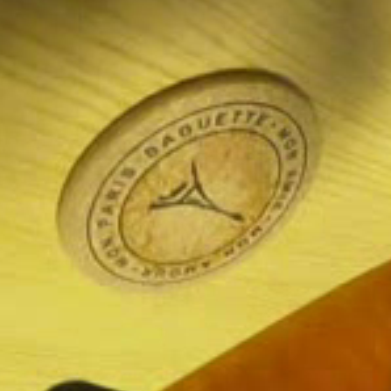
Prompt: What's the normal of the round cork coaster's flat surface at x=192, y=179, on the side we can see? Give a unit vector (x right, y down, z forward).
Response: [0.56, 0.53, -0.63]

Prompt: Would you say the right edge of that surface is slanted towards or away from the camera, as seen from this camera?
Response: Away from the camera

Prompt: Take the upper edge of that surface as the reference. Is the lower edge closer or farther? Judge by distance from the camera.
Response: Farther

